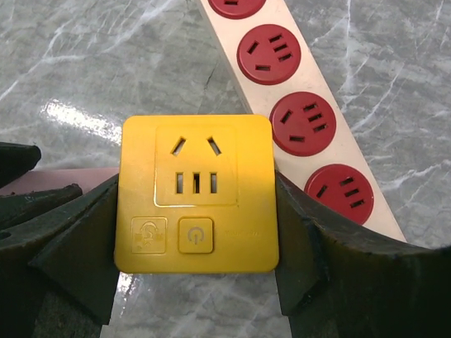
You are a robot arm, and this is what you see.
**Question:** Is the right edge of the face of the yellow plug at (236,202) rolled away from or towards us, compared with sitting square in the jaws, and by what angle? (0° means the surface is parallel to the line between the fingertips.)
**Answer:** 1 deg towards.

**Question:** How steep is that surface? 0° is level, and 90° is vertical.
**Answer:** 7 deg.

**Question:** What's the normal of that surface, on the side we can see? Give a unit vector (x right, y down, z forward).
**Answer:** (0.01, -0.18, -0.98)

